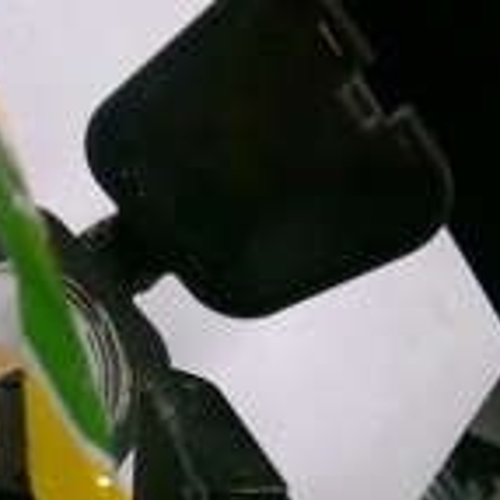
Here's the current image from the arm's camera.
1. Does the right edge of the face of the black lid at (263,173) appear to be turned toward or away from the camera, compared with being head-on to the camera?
Toward
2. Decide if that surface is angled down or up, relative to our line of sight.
Down
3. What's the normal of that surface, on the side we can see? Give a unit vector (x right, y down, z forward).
[-0.31, 0.51, -0.81]
